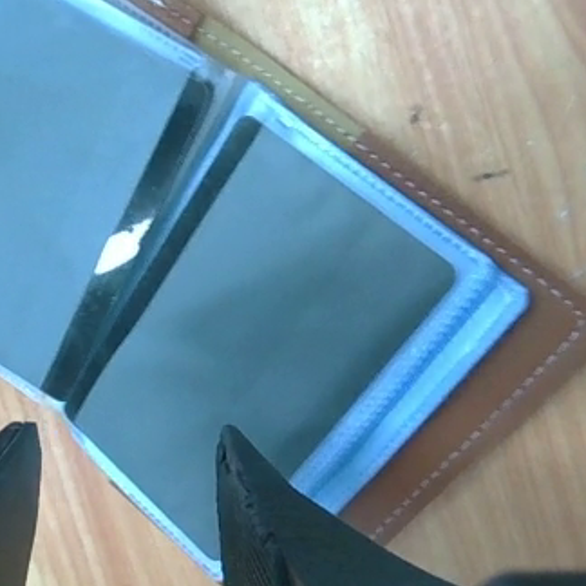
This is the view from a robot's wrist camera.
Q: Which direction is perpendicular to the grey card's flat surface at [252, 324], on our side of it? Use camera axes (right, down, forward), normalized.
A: x=-0.33, y=0.12, z=-0.93
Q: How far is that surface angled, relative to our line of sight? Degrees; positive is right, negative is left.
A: -23
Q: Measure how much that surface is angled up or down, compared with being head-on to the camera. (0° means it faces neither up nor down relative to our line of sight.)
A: down by 10 deg
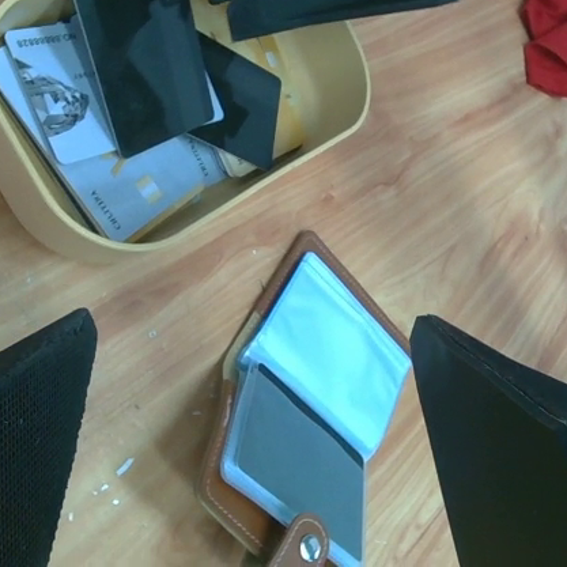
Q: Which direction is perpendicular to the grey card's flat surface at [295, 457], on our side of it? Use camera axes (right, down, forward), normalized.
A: x=0.77, y=-0.43, z=-0.47
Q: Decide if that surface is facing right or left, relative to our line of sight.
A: right
